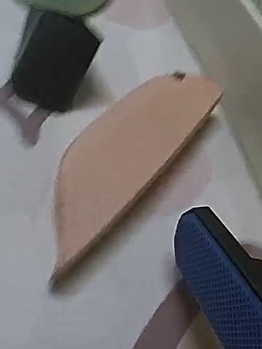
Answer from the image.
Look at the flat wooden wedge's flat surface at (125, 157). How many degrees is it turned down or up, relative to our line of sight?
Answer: 32 degrees up
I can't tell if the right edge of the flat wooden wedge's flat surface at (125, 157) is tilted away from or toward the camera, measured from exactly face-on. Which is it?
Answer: Away
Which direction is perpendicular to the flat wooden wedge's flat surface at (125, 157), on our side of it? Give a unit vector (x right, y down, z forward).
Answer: (0.28, -0.48, -0.83)
